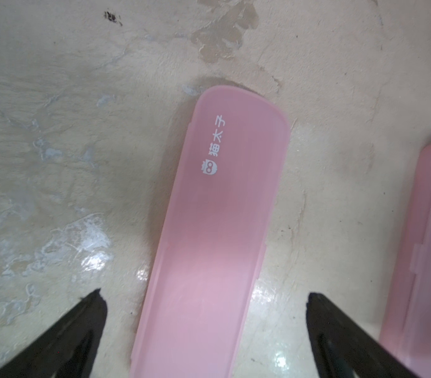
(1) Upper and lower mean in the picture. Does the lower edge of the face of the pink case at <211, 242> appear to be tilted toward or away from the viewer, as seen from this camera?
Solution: Away
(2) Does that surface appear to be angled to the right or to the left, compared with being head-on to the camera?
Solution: Right
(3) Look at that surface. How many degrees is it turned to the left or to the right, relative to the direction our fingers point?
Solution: Right by 13 degrees
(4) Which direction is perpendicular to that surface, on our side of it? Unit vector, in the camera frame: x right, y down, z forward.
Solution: x=0.23, y=0.07, z=-0.97
